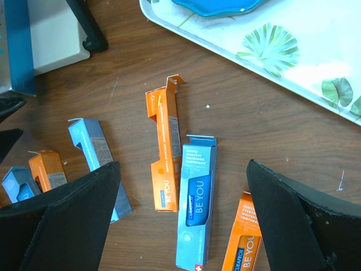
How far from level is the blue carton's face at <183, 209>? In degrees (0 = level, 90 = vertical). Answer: 1 deg
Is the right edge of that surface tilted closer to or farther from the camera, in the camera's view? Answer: closer
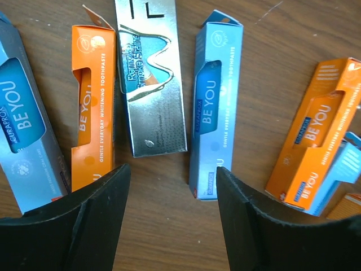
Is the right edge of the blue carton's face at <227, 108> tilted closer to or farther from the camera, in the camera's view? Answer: farther
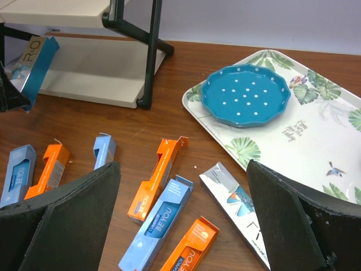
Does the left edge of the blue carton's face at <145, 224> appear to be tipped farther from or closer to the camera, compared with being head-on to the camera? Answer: farther
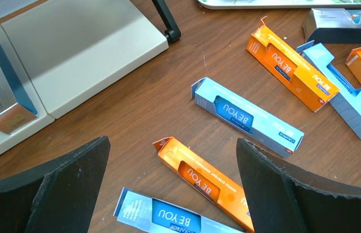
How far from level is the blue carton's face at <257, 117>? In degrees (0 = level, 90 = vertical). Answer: 0 deg
